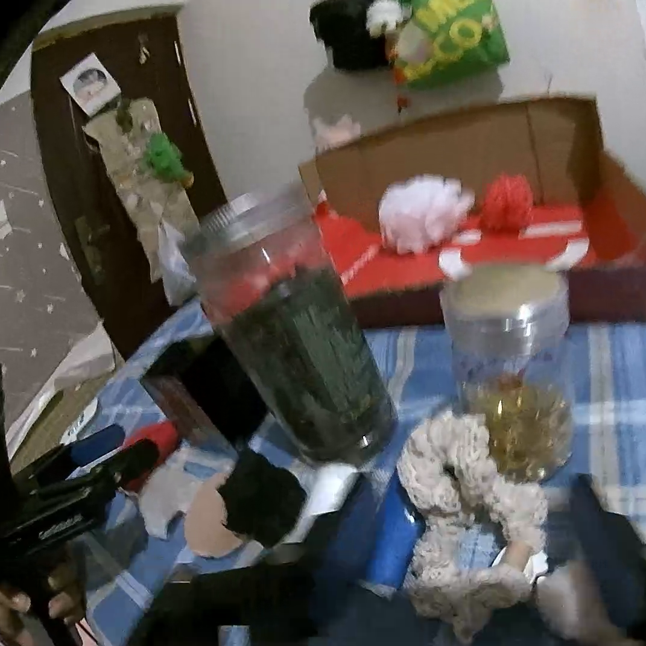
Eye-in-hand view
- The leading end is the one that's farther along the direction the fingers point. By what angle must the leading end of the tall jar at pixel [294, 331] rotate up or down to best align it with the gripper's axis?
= Turn it up by 67 degrees
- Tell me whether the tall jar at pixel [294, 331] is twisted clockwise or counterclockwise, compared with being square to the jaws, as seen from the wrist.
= Counterclockwise
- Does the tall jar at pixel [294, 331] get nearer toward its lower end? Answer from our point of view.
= Nope
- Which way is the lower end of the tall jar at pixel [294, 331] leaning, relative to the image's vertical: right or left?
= Right
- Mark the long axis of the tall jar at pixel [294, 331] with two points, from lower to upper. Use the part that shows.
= [362, 461] and [240, 197]
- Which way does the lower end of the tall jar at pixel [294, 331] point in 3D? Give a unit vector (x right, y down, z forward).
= (0.38, 0.85, 0.35)
